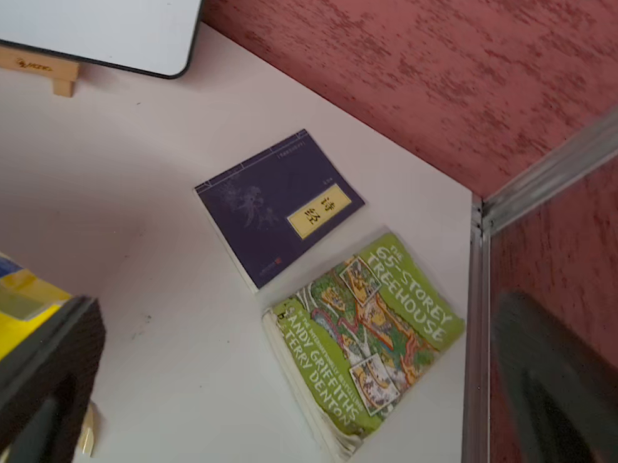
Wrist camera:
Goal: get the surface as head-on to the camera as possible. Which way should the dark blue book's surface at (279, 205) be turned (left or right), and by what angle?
turn it left by 21 degrees
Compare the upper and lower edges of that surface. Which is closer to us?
the lower edge
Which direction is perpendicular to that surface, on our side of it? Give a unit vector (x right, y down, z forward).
(0.36, -0.43, -0.83)
